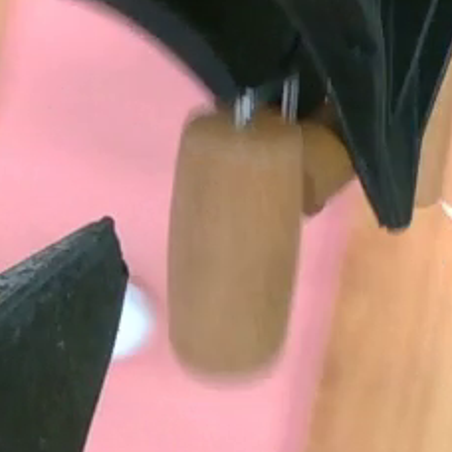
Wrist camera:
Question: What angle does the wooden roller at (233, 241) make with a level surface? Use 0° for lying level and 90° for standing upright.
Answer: 24 deg

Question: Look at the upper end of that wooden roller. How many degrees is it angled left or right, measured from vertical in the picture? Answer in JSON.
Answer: {"direction": "right", "degrees": 7}

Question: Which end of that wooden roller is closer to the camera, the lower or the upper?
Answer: upper

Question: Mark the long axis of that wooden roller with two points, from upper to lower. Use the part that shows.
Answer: (250, 110) and (216, 376)

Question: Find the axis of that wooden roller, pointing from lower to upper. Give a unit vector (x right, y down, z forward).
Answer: (0.11, -0.93, -0.35)

